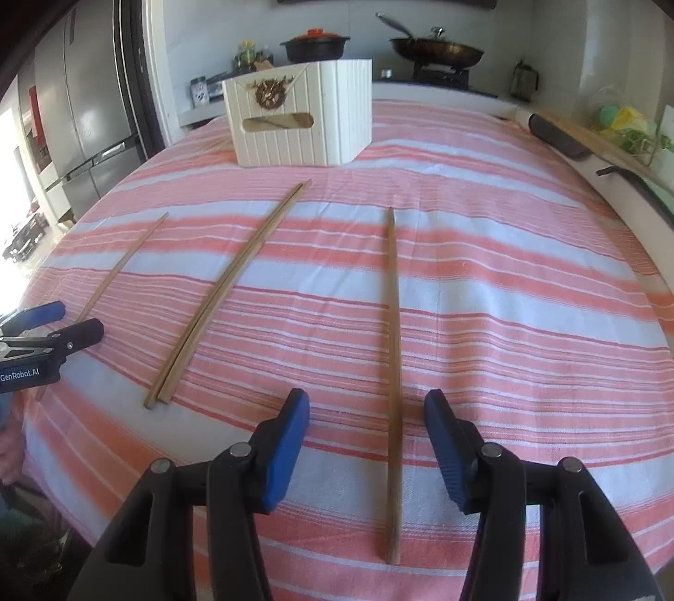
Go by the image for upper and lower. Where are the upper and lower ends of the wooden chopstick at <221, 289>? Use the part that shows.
<309, 179> and <152, 411>
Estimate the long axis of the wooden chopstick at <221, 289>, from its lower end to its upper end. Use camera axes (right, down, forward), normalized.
(0.29, -0.73, 0.61)
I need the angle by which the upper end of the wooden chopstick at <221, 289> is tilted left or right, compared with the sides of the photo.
right by 34°
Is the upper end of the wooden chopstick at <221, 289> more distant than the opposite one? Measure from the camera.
yes
